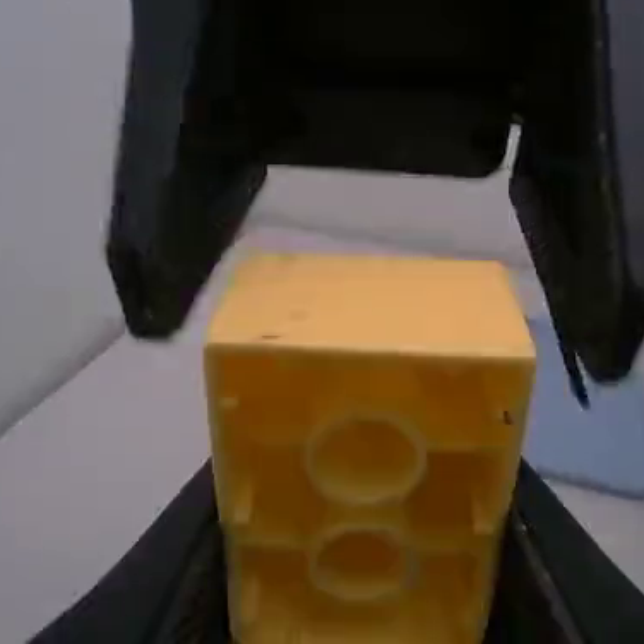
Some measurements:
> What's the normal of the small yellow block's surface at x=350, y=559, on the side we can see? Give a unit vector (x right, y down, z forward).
(-0.07, 0.48, -0.88)
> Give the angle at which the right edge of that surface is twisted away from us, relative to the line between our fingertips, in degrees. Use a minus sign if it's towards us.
-1
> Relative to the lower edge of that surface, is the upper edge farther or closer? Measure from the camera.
Closer.
